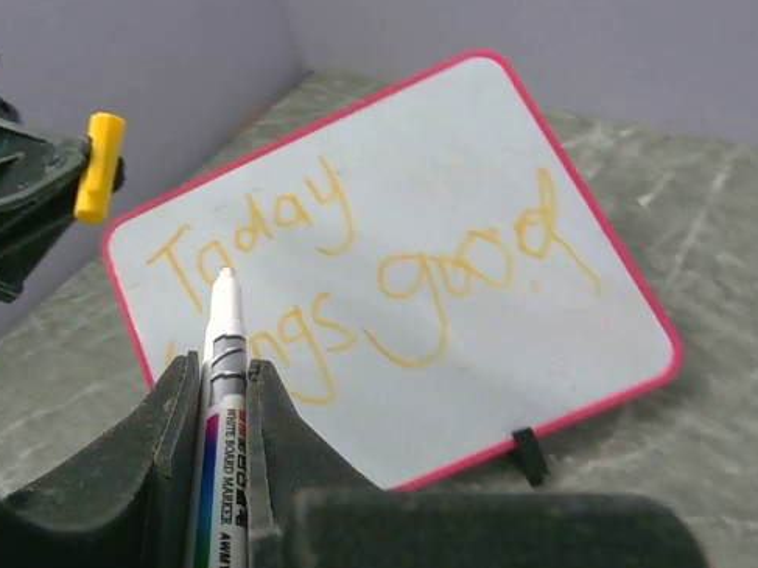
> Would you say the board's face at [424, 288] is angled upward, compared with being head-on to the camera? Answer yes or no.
Yes.
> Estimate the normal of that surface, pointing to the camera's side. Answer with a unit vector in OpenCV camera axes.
(-0.04, -0.25, -0.97)
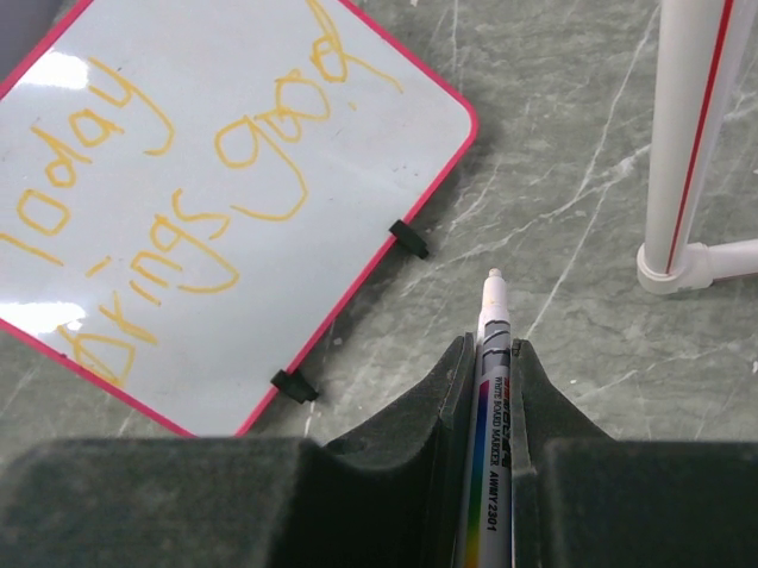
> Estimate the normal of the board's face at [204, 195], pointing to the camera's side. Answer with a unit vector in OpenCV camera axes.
(-0.03, 0.04, -1.00)
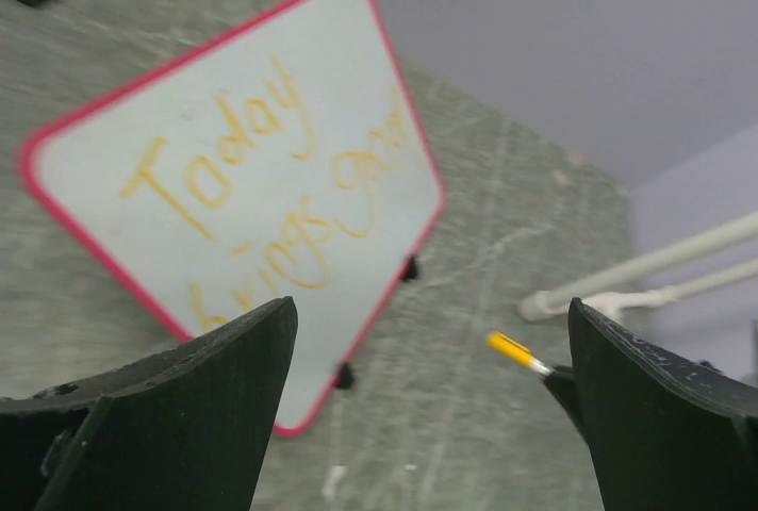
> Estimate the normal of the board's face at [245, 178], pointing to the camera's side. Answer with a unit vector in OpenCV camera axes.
(0.80, 0.02, -0.60)
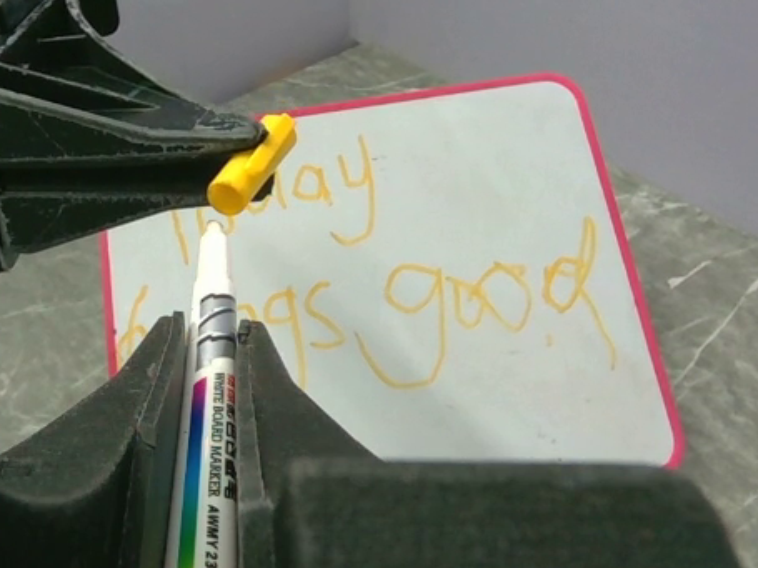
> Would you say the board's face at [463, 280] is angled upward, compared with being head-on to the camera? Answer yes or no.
Yes.
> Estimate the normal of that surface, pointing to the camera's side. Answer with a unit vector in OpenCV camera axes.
(0.09, -0.24, -0.97)
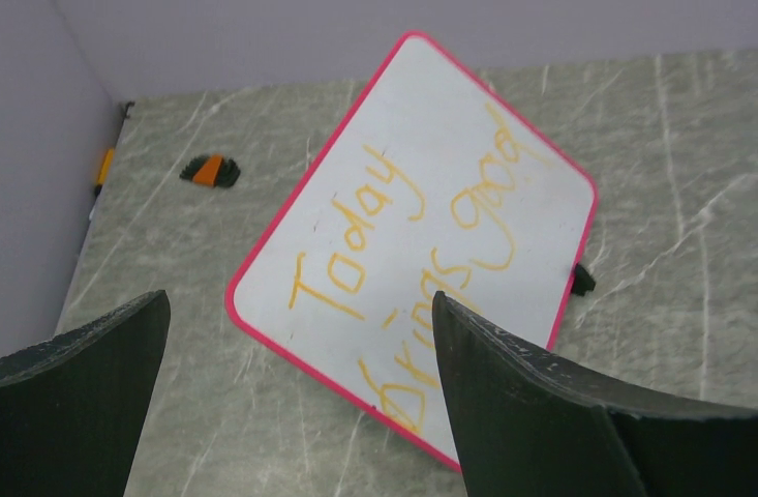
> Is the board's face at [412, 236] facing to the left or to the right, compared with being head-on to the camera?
To the right.
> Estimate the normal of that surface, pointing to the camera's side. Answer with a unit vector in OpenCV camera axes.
(0.47, -0.25, -0.85)
